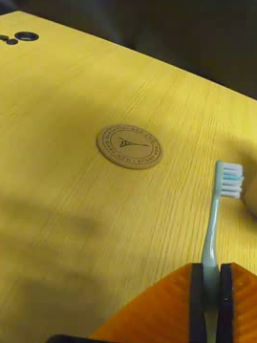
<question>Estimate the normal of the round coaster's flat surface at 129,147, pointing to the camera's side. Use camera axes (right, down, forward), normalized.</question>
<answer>x=0.24, y=-0.69, z=-0.68</answer>
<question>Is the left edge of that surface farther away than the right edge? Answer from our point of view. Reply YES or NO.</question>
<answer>NO</answer>
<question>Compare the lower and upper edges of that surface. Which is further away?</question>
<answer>Upper.</answer>
